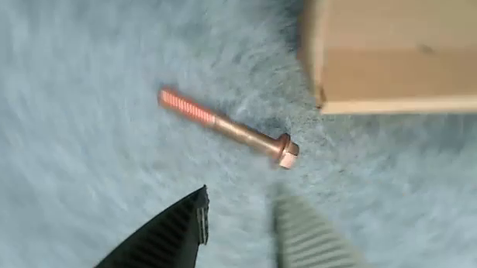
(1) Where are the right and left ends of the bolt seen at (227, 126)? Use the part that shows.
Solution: (296, 159) and (157, 93)
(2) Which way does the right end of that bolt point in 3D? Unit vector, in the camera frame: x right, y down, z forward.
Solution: x=0.89, y=0.42, z=0.17
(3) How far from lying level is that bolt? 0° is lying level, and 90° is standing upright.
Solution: 0 degrees
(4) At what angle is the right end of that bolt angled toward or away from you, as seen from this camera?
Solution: 8 degrees away from me
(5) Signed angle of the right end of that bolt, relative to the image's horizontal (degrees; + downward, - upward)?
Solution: 25
